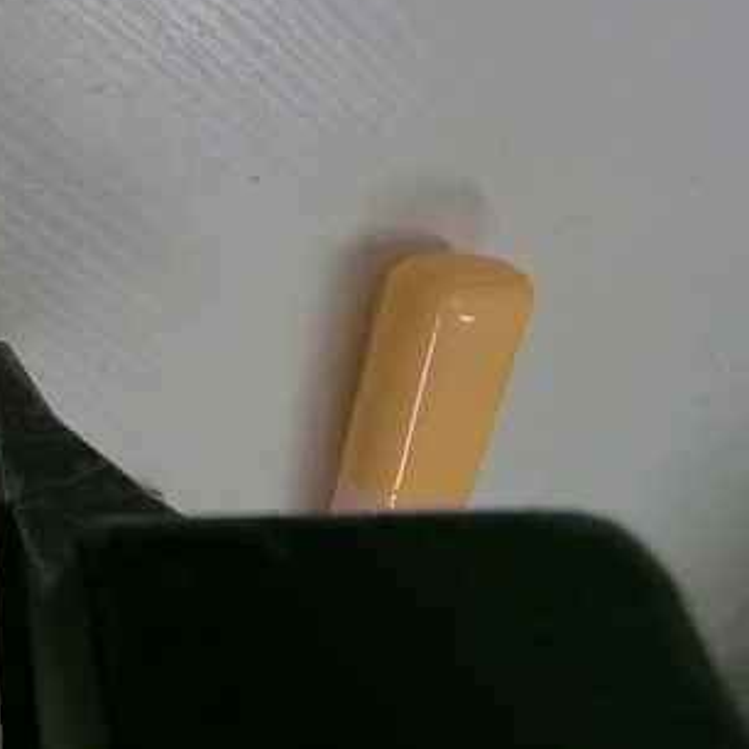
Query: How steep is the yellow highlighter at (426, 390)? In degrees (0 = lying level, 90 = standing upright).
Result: 0 degrees
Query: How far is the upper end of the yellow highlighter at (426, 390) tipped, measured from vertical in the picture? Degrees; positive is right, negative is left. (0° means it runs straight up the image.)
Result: 16
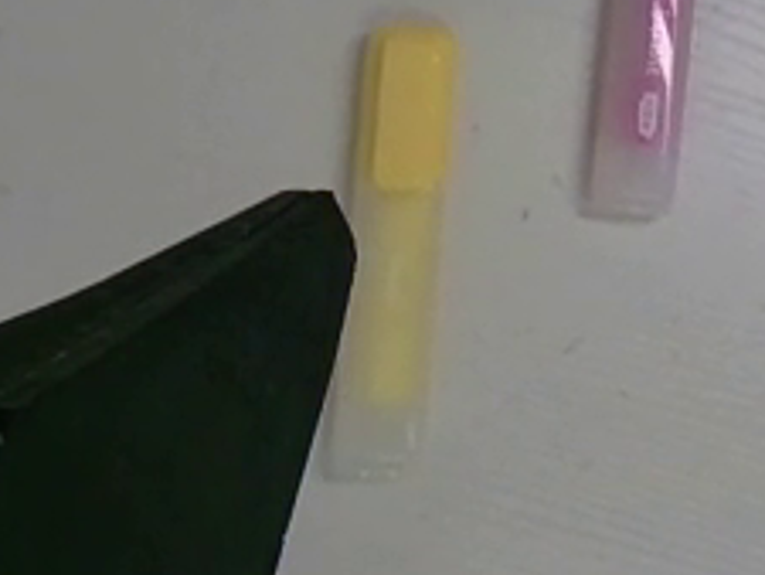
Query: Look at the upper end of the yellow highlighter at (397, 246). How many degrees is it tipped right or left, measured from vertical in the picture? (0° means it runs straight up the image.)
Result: Right by 6 degrees
